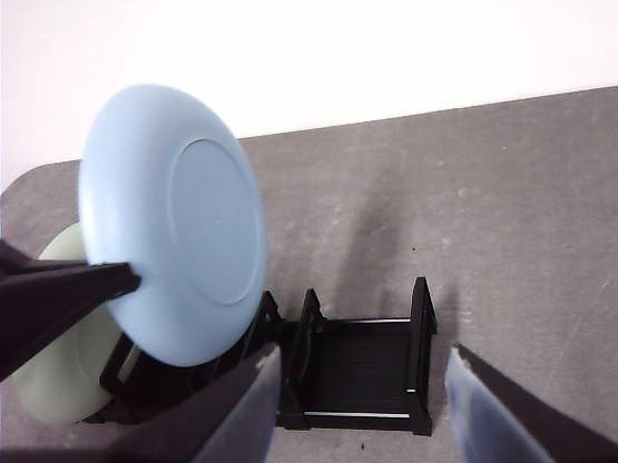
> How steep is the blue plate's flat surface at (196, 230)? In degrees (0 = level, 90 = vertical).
85 degrees.
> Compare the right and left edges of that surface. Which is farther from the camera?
The right edge.
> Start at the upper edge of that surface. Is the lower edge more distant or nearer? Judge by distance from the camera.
Nearer.
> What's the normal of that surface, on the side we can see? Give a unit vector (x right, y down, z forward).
(0.90, -0.15, -0.42)
